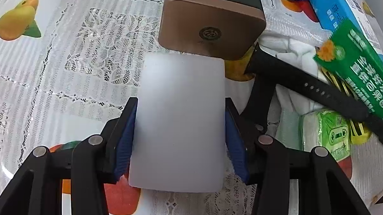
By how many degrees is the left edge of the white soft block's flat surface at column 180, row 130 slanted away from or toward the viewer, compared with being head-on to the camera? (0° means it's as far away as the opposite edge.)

toward by 7°

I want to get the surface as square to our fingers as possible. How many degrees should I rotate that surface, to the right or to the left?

turn it left by 7°

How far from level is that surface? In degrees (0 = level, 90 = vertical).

9°

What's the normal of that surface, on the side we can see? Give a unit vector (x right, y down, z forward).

(0.17, -0.12, -0.98)

